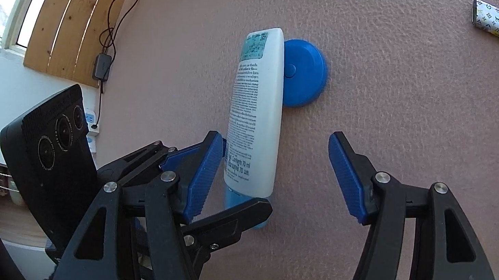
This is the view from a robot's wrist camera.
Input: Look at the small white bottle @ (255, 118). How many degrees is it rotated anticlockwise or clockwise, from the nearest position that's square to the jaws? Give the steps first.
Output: Ends: upper (265, 26); lower (247, 210)
Axis, lower to upper (right, down, forward): [0.10, -0.98, -0.18]
Fingers: [0.11, -0.51, 0.85]
Result: Clockwise by 6 deg.
